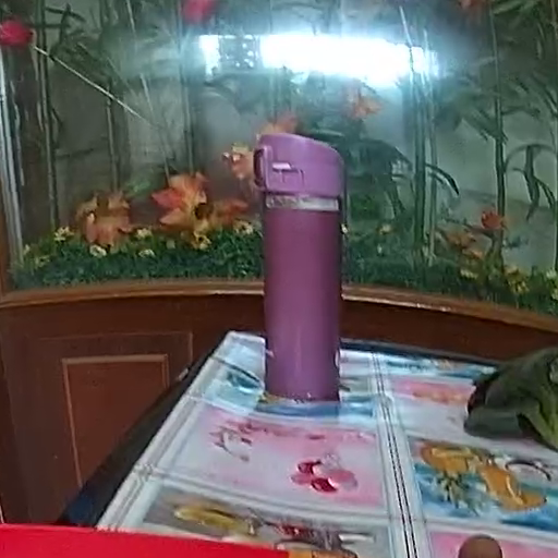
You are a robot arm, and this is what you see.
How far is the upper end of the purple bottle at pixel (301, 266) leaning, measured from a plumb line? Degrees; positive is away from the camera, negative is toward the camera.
-1
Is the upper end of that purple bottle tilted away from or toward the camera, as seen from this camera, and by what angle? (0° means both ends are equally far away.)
6 degrees toward the camera
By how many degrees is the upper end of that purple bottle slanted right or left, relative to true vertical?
3 degrees left
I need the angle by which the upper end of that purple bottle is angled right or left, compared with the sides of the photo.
1 degree left
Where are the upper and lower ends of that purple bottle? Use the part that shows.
(297, 134) and (301, 400)
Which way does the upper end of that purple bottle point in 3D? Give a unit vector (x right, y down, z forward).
(0.01, -0.99, -0.13)
